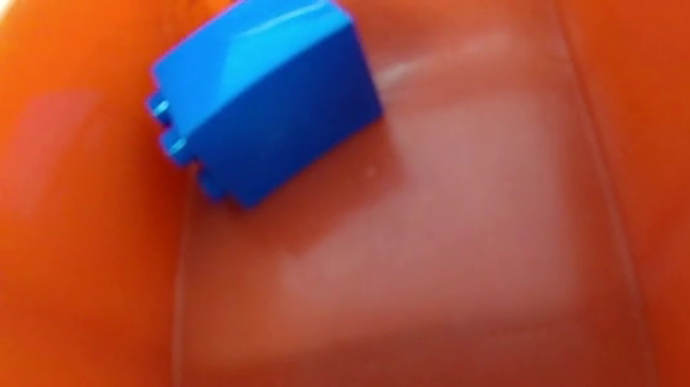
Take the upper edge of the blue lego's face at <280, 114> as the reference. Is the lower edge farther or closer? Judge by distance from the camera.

Farther.

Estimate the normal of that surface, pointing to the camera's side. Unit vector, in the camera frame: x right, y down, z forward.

x=0.48, y=0.63, z=-0.61

